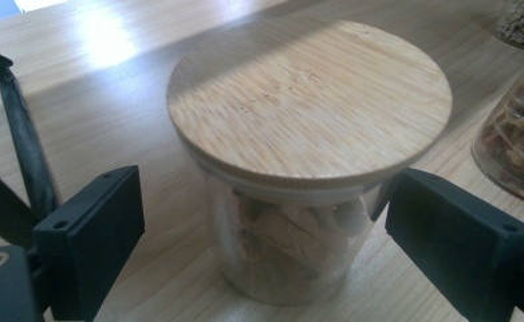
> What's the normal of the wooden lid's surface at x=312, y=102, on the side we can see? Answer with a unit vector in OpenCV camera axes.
[-0.02, -0.65, -0.76]
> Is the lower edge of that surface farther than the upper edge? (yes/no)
no
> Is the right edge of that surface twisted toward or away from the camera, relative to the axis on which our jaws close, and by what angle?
4° toward
